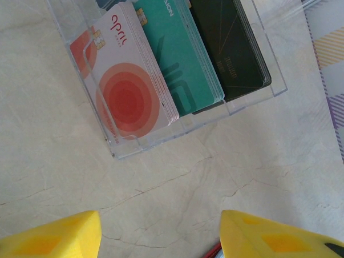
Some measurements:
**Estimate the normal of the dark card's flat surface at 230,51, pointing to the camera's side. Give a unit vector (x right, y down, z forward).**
(-0.42, 0.21, -0.89)

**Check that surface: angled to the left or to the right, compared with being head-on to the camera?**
Left

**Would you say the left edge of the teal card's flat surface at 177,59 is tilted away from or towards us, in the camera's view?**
Away

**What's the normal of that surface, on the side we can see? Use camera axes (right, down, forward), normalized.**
(-0.40, 0.22, -0.89)

